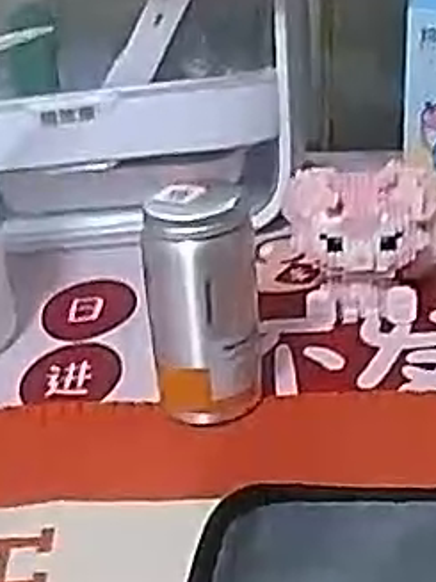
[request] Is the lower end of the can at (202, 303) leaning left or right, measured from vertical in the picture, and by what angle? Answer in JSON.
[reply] {"direction": "right", "degrees": 4}
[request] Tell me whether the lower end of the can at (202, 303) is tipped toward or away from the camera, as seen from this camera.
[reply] away
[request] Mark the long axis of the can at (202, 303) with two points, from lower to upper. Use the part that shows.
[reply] (211, 424) and (195, 182)
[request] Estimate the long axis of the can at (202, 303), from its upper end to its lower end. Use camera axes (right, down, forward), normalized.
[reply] [0.06, 0.91, 0.41]
